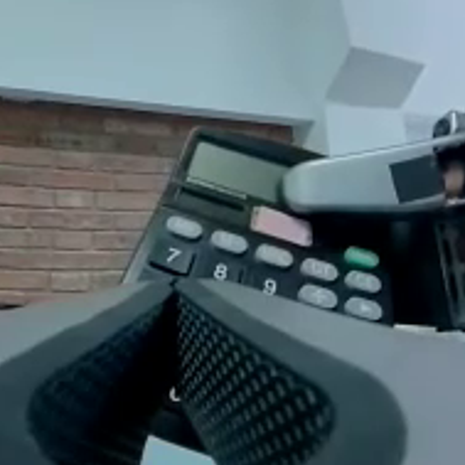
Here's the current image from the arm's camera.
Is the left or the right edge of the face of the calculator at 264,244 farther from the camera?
Right.
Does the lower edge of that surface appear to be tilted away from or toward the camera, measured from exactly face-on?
Toward.
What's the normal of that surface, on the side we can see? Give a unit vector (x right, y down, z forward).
[0.25, -0.46, -0.85]
